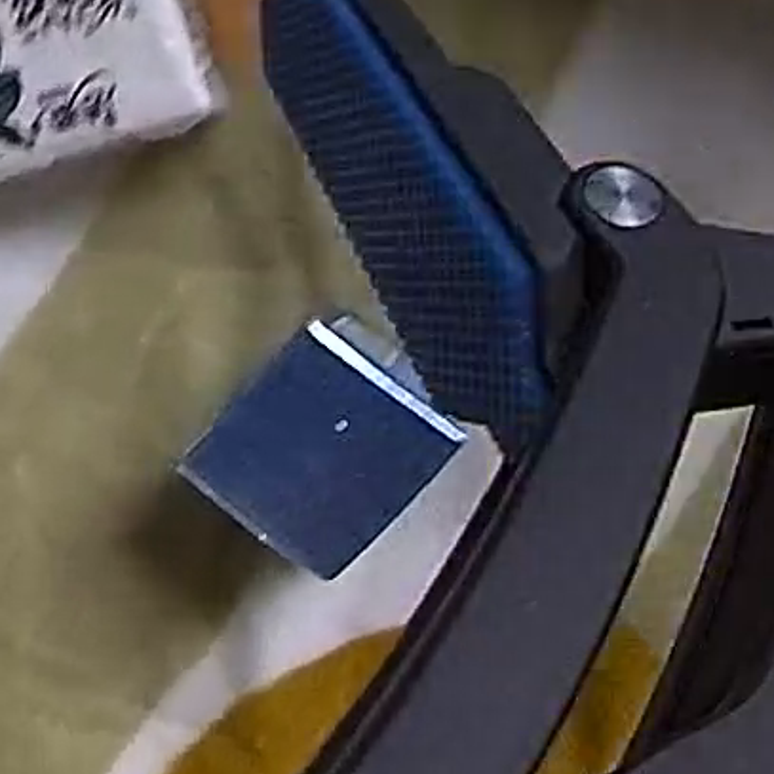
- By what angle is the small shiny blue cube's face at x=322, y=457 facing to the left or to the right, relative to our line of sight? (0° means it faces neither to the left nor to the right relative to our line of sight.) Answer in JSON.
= {"direction": "left", "degrees": 4}
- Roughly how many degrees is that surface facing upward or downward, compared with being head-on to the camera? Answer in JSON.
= {"direction": "down", "degrees": 11}
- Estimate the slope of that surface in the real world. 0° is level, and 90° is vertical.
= 8 degrees.
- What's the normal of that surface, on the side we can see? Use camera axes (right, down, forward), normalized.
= [-0.02, 0.14, -0.99]
